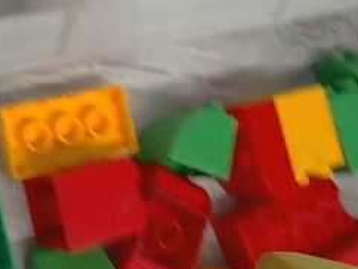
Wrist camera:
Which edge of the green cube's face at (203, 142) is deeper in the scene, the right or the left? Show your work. Normal (right, down, forward): x=0.59, y=-0.11, z=-0.80
Result: Right.
